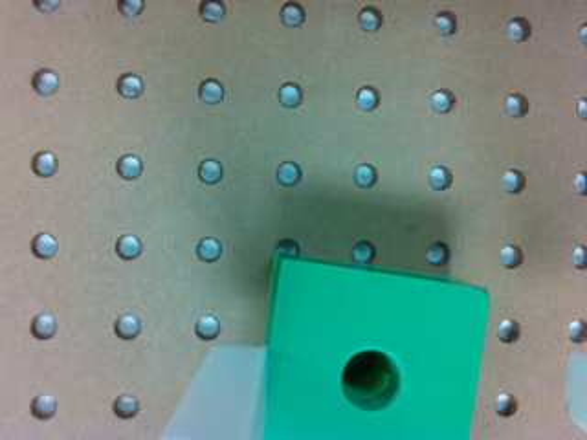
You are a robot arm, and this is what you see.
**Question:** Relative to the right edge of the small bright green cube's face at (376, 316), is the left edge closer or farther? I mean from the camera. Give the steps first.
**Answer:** Normal (right, down, forward): [0.12, 0.03, -0.99]
Result: Closer

